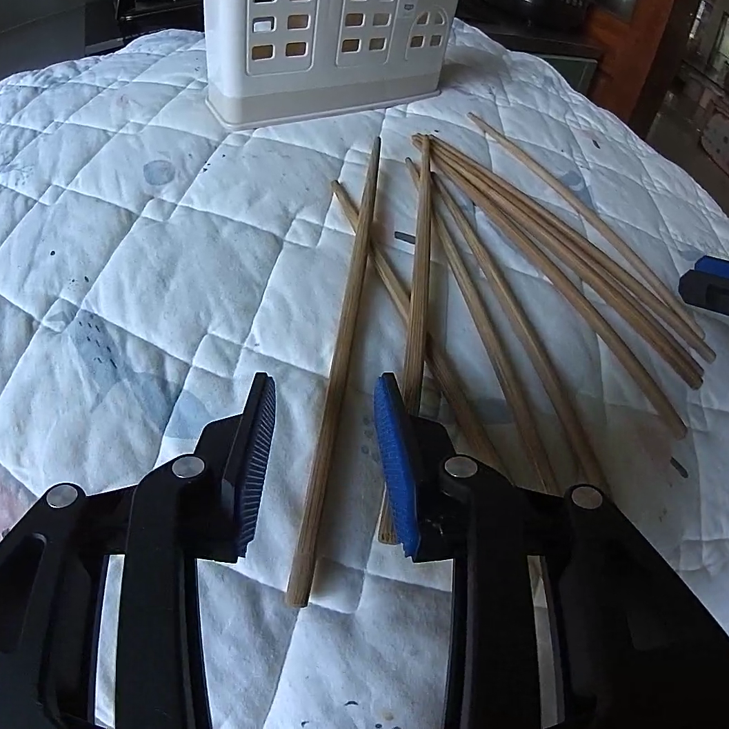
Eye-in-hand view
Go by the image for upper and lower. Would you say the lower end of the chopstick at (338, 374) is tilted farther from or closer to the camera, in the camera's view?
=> closer
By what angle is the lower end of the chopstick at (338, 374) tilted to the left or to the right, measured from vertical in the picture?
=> 10° left
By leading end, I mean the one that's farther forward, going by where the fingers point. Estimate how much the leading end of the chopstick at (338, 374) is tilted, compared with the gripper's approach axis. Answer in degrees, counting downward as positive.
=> -34
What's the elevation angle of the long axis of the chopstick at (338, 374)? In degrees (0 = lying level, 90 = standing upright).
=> 0°
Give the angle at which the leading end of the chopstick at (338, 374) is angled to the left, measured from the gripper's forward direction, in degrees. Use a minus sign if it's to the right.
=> -12
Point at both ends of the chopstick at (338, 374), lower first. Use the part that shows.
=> (292, 606) and (378, 138)
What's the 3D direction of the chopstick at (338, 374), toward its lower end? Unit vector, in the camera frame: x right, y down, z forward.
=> (-0.12, 0.86, -0.50)
